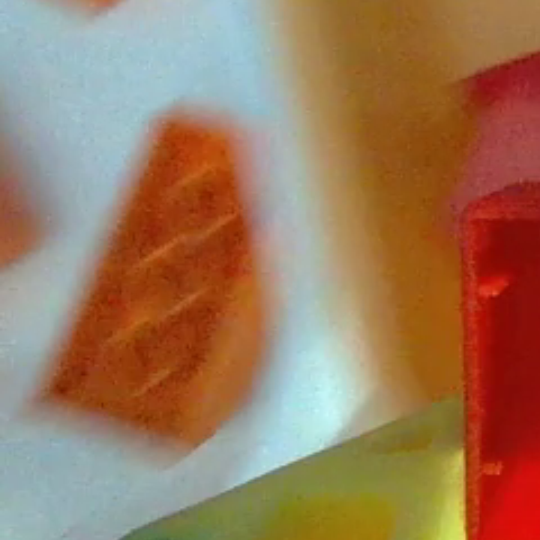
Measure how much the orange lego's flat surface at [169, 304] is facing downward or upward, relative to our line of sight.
0 degrees

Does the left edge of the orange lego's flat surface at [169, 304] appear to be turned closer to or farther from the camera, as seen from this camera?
Farther from the camera

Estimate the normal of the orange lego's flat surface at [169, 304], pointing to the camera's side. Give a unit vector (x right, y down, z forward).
[-0.45, -0.02, -0.89]

